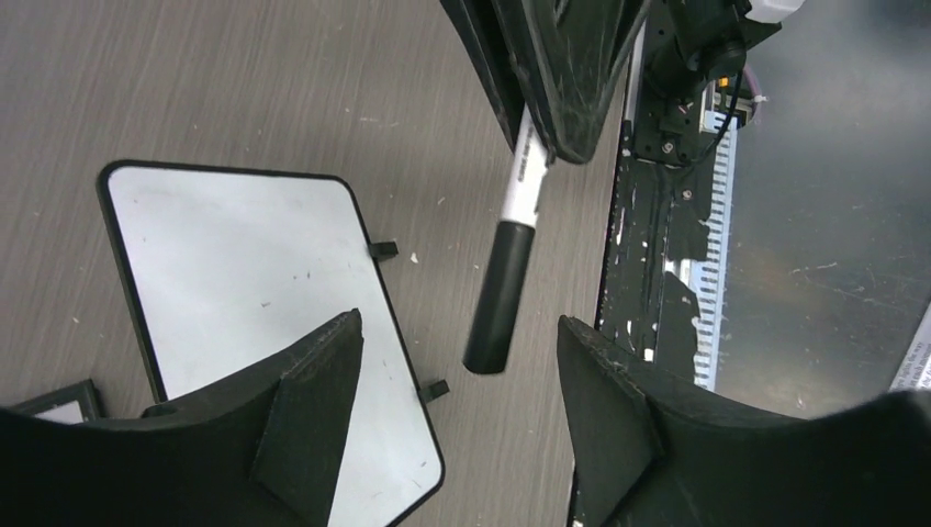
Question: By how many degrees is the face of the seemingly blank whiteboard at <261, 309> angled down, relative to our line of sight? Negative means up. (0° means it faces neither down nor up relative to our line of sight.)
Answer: -19

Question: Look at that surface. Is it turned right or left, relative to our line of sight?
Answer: right

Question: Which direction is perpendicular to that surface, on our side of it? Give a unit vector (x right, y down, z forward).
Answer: (0.78, -0.34, -0.52)

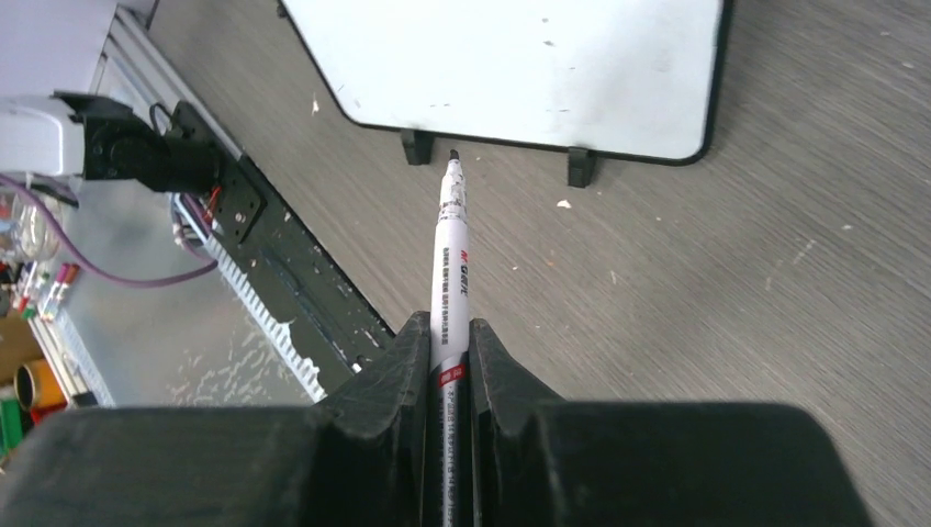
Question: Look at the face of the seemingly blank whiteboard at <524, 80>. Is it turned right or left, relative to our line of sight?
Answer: left

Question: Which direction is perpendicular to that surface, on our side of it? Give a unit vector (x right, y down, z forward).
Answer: (-0.45, 0.78, -0.43)

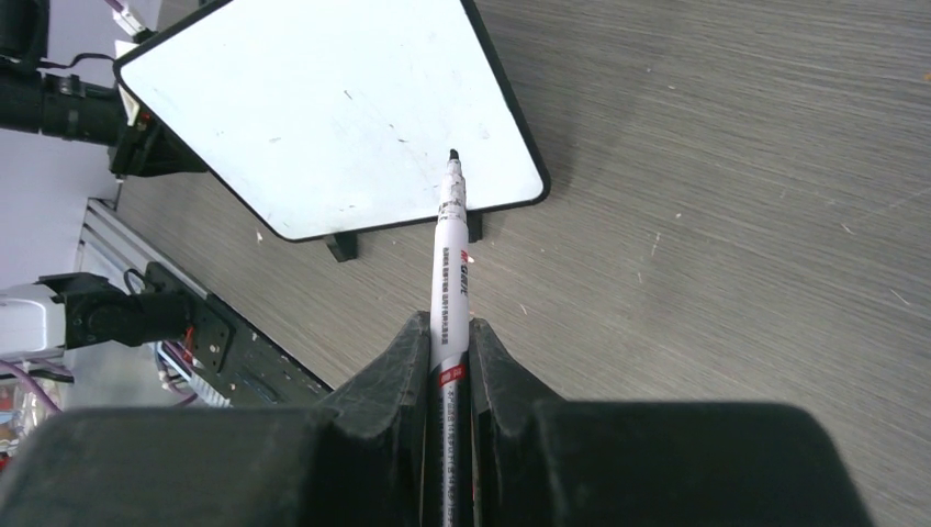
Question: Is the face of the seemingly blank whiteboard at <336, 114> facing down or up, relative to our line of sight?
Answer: down

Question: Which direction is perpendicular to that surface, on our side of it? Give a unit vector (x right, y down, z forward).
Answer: (-0.25, 0.78, -0.58)

